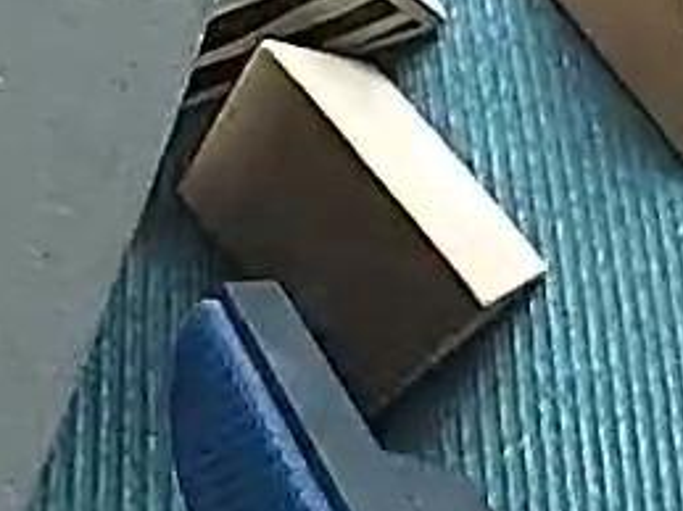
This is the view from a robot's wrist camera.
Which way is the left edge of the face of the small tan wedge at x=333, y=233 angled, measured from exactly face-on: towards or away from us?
Away from us
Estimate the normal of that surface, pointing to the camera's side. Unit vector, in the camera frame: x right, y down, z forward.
[-0.62, 0.48, -0.62]
